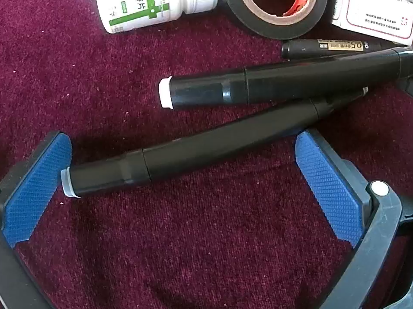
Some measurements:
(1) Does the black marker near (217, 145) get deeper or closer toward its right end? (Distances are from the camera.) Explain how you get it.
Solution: Ends: right (365, 84); left (62, 183)
Axis, left to right (right, down, forward): x=0.95, y=-0.30, z=0.10
Result: Deeper.
